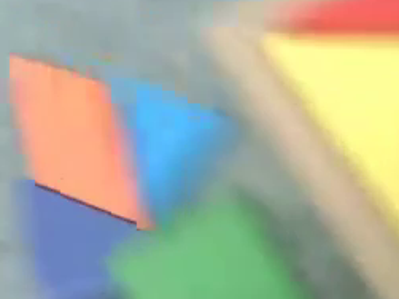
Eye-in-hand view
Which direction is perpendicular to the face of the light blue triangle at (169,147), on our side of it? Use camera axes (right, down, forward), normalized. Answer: [-0.19, -0.47, -0.86]
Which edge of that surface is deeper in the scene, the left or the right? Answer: left
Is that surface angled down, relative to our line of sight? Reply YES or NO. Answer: NO
